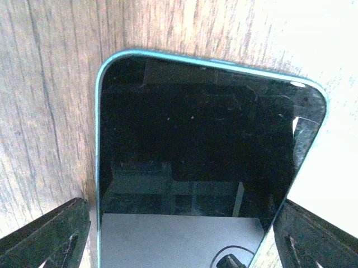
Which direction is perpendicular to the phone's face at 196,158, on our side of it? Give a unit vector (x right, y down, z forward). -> (-0.02, 0.47, -0.88)
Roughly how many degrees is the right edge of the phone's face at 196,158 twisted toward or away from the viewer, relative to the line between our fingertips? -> 0°
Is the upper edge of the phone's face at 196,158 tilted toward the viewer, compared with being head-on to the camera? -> yes
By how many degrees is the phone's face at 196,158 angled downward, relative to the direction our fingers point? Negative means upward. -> 3
